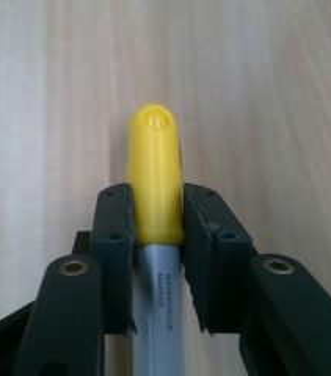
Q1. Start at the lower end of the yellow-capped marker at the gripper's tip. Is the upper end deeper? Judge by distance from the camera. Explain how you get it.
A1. Ends: upper x=150, y=104; lower x=159, y=246
Axis, lower to upper (right, down, forward): x=-0.07, y=-0.95, z=0.30
Result: Yes.

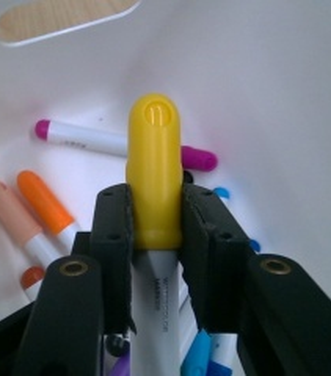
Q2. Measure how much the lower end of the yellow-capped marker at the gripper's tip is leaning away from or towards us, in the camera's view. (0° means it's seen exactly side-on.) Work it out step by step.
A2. Ends: lower x=155, y=250; upper x=160, y=94
Axis, upper to lower (right, down, forward): x=-0.03, y=0.96, z=-0.27
Result: 19 deg towards.

